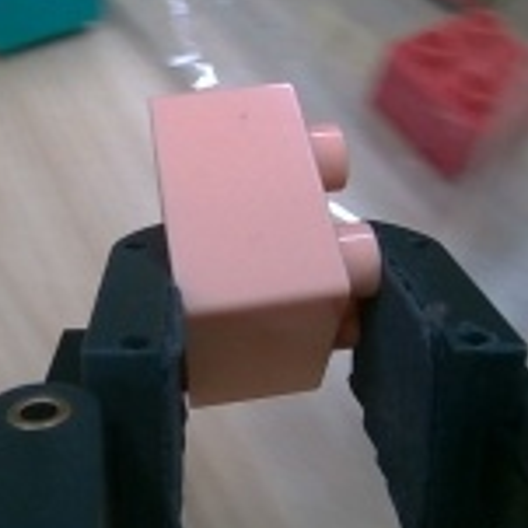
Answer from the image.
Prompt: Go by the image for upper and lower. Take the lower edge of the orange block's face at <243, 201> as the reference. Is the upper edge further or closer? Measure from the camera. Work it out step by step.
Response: Normal (right, down, forward): [0.06, -0.39, -0.92]
Result: Further

